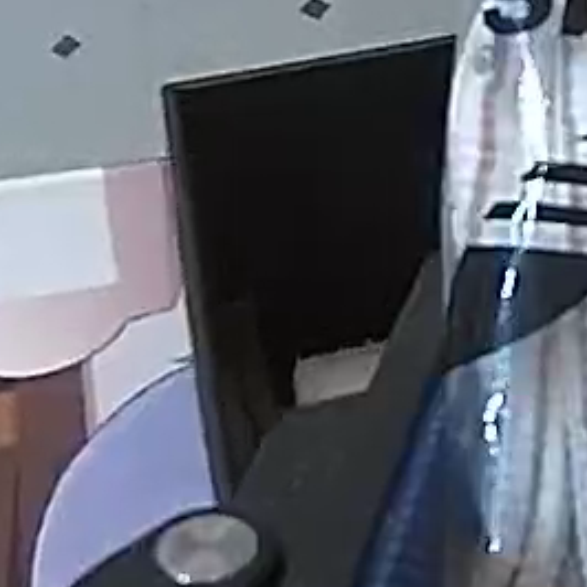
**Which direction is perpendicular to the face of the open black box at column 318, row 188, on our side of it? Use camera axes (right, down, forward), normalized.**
x=0.14, y=0.52, z=-0.84

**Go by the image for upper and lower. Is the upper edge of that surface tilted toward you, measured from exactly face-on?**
Yes.

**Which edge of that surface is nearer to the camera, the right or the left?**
The left edge.

